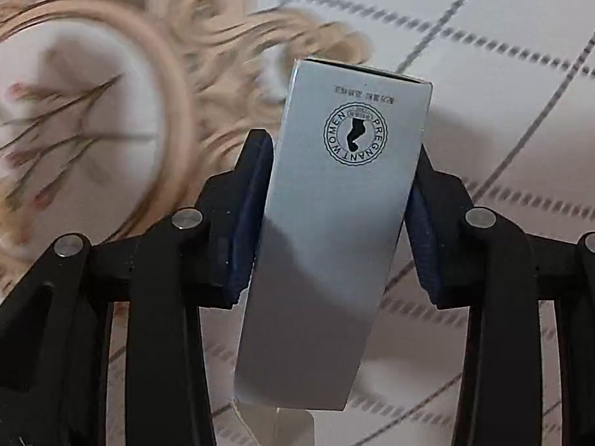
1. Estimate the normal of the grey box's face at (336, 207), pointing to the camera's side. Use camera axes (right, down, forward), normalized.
x=-0.05, y=0.28, z=-0.96
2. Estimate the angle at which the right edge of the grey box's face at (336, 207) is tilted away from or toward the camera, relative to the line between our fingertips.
Away by 2 degrees.
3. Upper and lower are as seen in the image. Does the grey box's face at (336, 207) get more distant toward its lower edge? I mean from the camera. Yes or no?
Yes.
